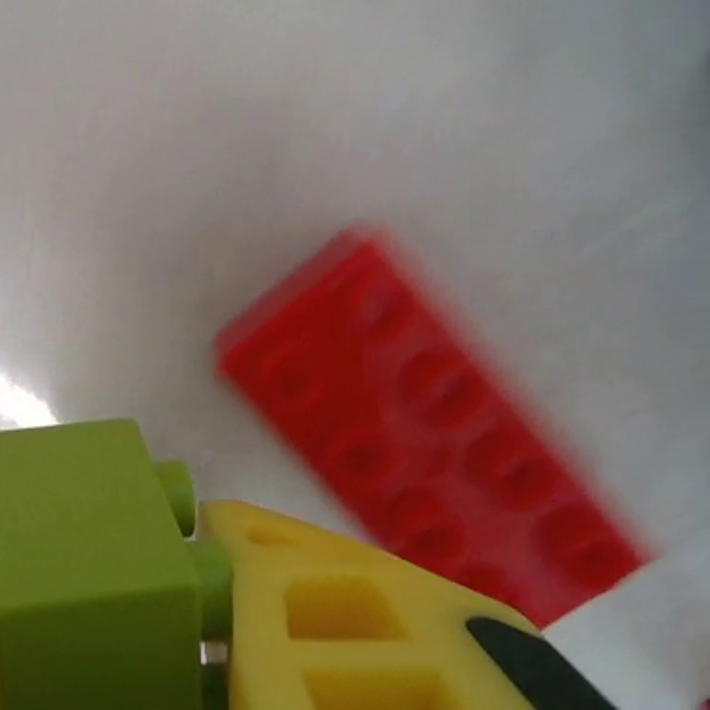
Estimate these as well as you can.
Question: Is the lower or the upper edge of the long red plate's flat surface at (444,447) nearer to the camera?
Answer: the upper edge

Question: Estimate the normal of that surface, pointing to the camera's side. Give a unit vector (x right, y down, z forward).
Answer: (0.21, 0.21, -0.95)

